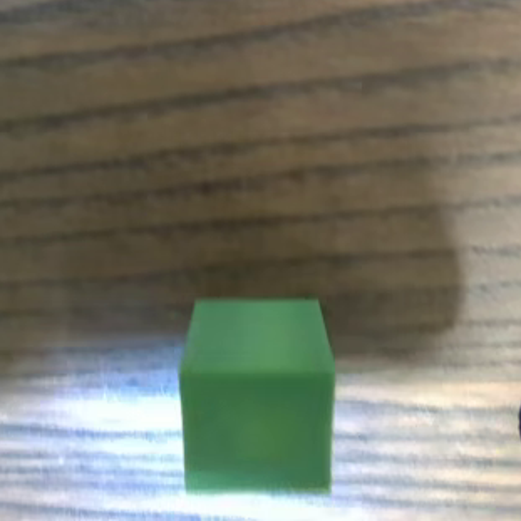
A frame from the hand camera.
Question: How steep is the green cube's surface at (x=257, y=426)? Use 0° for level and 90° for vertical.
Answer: 0°.

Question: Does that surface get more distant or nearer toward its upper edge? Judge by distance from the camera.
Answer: Nearer.

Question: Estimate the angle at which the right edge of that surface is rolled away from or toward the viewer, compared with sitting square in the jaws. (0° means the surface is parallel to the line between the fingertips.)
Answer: Away by 4°.

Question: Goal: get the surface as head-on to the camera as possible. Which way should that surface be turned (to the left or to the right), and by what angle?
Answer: 0°.

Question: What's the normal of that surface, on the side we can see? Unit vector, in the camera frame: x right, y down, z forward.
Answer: (0.01, 0.32, -0.95)

